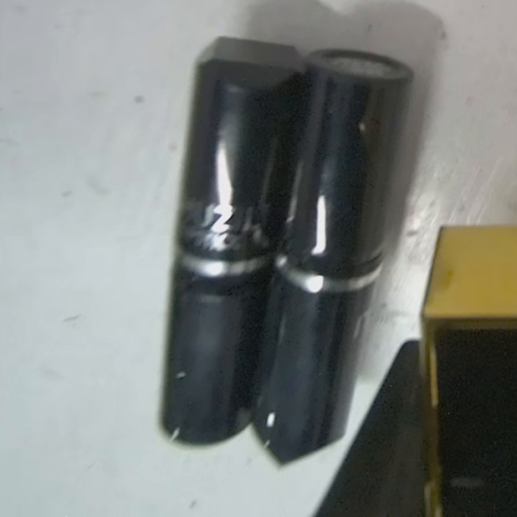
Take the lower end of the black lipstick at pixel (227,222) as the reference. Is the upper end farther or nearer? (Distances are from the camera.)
Nearer
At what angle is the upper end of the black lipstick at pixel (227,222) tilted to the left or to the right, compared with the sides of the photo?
To the right by 8 degrees
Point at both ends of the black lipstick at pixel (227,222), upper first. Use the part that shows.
(252,41) and (197,444)
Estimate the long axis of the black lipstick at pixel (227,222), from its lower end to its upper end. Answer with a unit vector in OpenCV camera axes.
x=0.09, y=-0.87, z=-0.49
